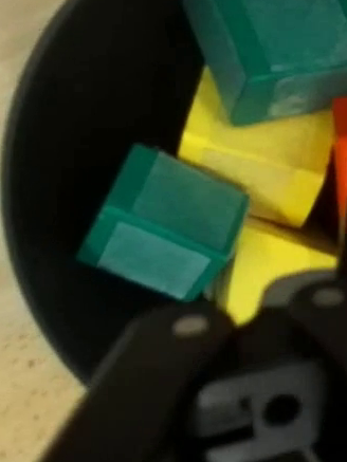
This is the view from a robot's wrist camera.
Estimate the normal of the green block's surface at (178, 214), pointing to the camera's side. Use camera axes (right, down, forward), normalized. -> (0.25, -0.43, -0.87)
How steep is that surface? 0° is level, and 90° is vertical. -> 53°.
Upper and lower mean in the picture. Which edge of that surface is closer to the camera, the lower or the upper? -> The lower edge.
